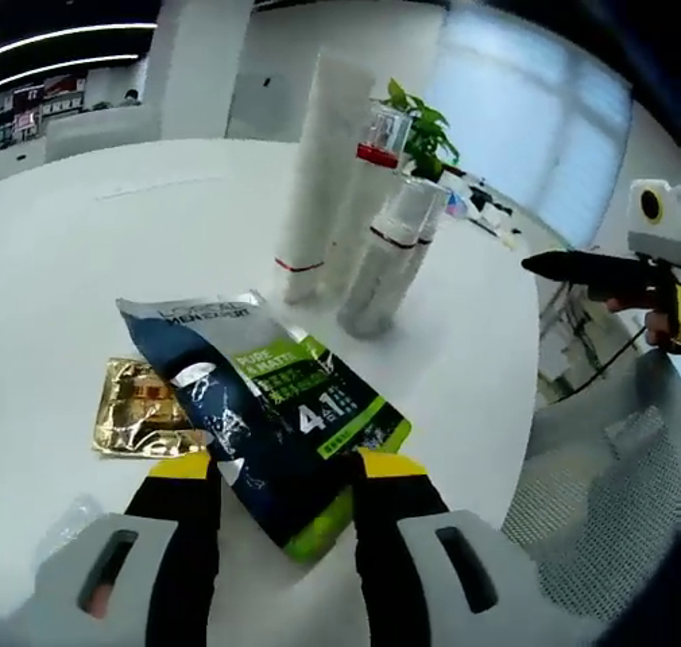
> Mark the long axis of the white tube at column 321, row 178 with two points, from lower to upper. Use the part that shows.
column 288, row 302 and column 353, row 58
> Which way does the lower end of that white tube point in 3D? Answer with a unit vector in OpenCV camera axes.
[-0.33, 0.75, 0.58]
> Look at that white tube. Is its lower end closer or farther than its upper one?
Farther.
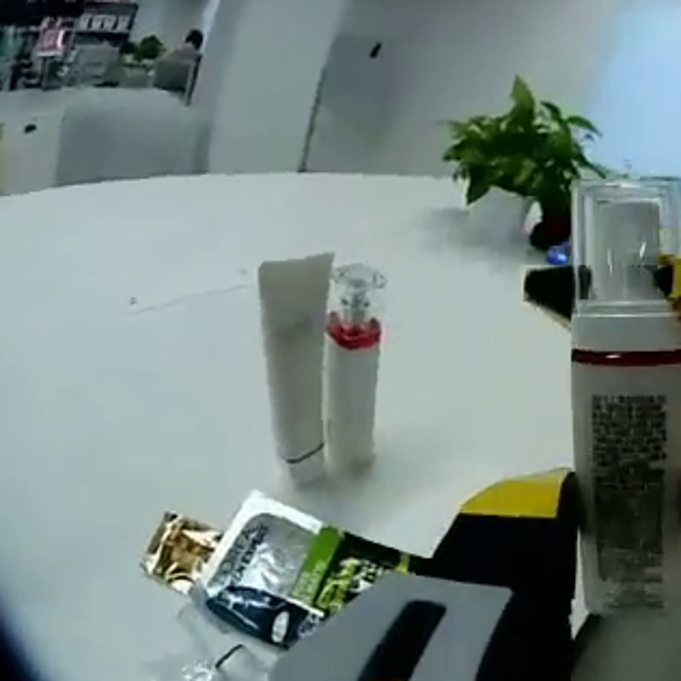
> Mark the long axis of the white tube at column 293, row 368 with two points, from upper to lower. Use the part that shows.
column 294, row 252 and column 305, row 483
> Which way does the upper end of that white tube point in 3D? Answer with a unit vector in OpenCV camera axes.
[0.05, -0.87, -0.49]
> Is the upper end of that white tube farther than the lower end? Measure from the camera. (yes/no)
No.
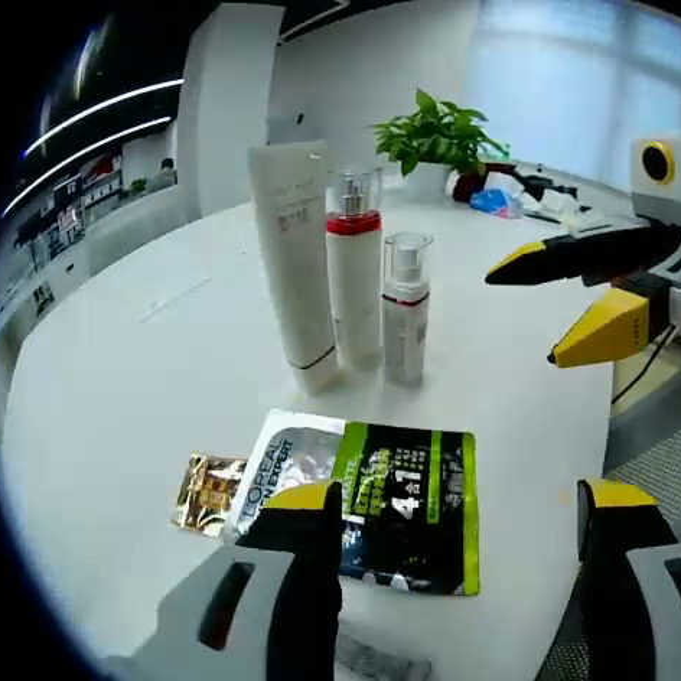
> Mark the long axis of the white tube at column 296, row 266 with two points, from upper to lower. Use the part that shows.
column 286, row 141 and column 322, row 391
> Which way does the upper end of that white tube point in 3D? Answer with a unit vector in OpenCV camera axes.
[-0.13, -0.80, -0.58]
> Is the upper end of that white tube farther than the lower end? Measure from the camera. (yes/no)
No.
